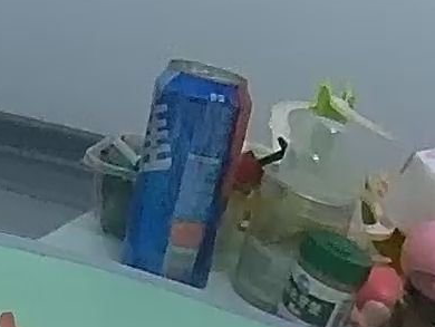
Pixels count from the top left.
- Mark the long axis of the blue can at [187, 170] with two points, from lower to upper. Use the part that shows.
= [161, 276] and [210, 65]
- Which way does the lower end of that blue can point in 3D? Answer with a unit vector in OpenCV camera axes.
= x=-0.26, y=0.93, z=0.25
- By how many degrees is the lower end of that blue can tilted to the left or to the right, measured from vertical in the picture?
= 13 degrees to the left.
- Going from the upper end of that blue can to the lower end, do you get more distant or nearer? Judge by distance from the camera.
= More distant.
